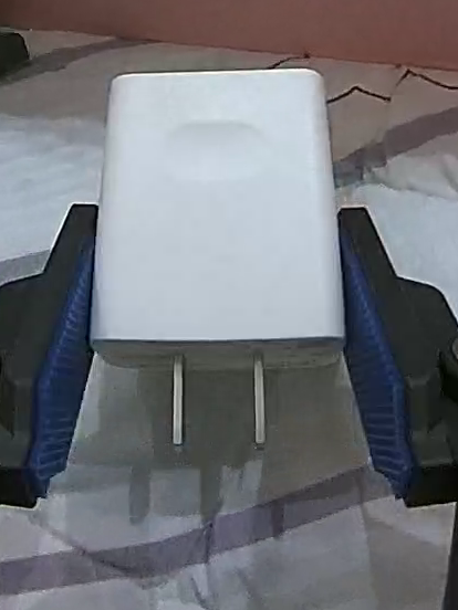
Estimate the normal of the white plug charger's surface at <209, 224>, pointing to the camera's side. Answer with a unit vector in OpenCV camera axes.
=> [-0.05, -0.26, -0.96]
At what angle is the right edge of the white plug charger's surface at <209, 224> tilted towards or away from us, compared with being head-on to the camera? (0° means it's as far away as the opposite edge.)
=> Towards us by 5 deg.
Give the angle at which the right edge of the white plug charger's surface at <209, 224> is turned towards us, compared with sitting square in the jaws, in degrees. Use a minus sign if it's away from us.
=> 4
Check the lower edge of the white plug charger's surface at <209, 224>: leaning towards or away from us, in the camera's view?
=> Towards us.
